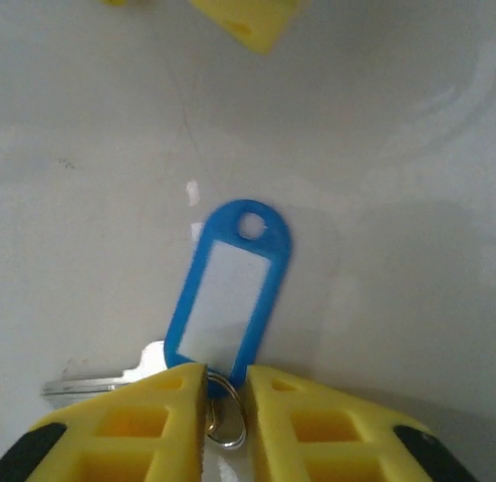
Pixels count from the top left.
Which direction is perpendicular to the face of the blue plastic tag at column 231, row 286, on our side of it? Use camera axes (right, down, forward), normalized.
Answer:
(-0.33, -0.02, -0.94)
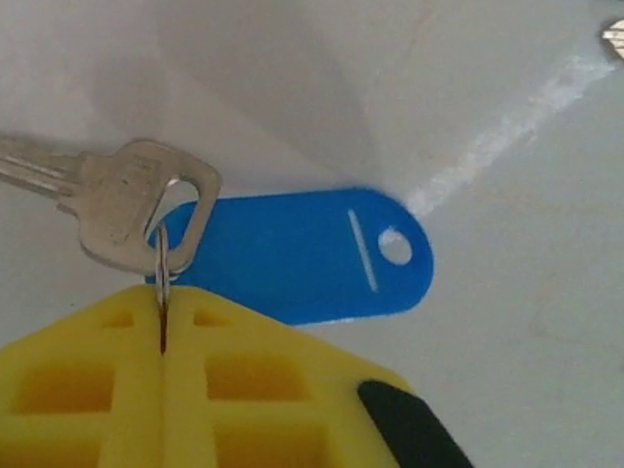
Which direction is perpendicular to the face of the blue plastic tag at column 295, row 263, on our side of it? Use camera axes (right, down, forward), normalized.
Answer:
(0.21, -0.31, -0.93)
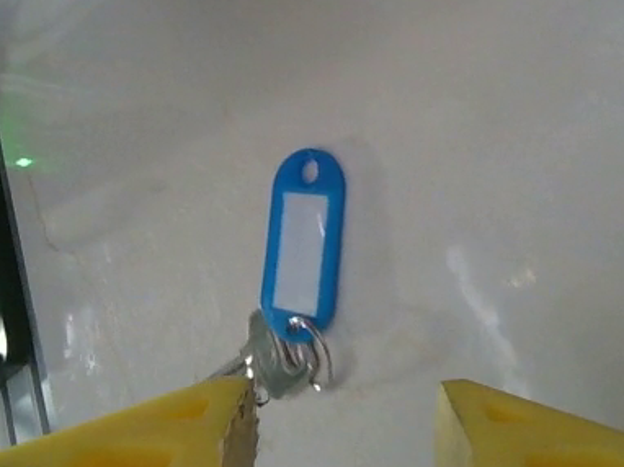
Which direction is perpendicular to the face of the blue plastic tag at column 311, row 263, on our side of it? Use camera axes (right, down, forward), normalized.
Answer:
(-0.61, -0.01, -0.79)
